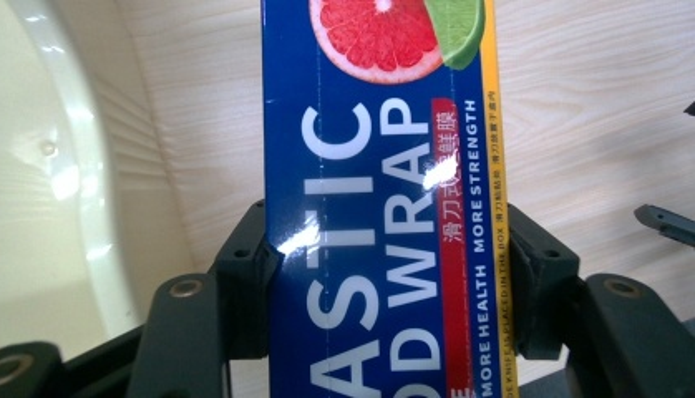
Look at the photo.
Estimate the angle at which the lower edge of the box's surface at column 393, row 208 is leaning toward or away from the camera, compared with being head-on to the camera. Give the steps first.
Normal (right, down, forward): (0.01, -0.10, -1.00)
Result: Toward by 4°.
